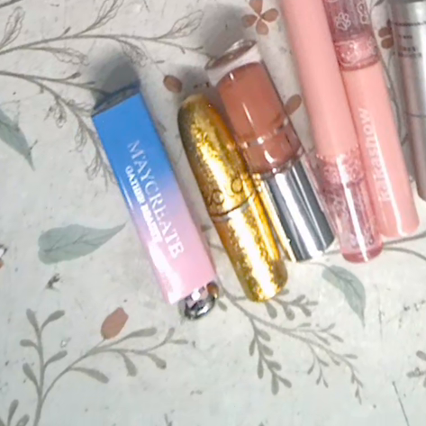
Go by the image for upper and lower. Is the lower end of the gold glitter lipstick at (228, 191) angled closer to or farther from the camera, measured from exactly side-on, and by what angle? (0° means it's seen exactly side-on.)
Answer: farther by 23 degrees
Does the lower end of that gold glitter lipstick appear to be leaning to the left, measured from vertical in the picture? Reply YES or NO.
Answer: NO
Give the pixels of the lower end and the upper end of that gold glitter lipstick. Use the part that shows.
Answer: (272, 297) and (189, 97)
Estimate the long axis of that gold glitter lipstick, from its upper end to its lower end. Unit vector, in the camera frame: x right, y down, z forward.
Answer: x=0.41, y=0.82, z=0.39
